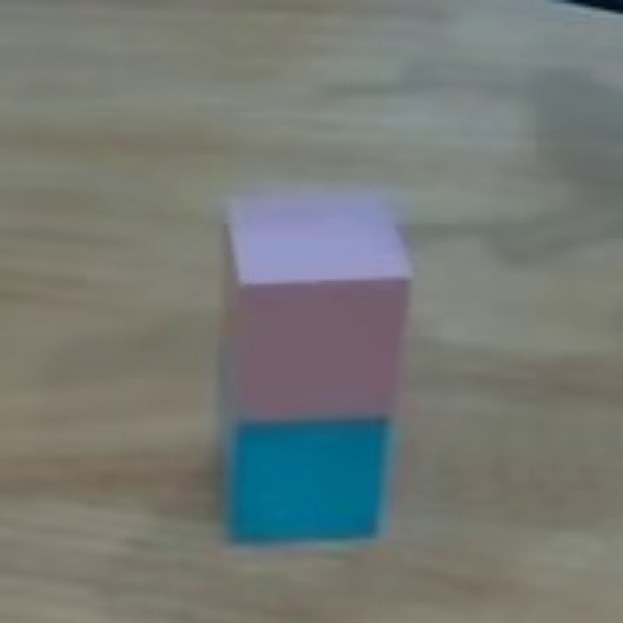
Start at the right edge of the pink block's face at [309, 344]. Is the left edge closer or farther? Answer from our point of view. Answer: closer
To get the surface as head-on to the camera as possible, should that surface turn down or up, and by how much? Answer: turn it up by 35 degrees
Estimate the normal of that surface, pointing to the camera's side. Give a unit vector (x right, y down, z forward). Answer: [0.13, 0.55, -0.83]
